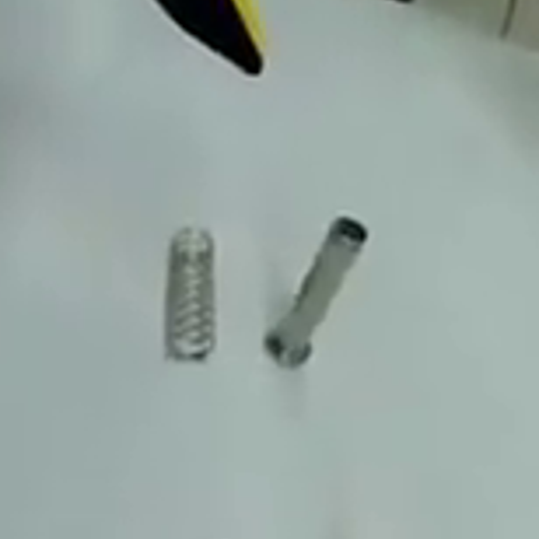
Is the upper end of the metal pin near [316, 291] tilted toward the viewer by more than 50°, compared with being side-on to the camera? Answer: no
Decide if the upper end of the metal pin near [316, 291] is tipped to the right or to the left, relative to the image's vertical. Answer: right
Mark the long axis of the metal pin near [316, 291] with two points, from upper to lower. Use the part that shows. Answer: [354, 221] and [278, 361]
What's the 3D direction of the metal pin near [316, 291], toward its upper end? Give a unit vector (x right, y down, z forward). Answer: (0.32, -0.69, -0.65)
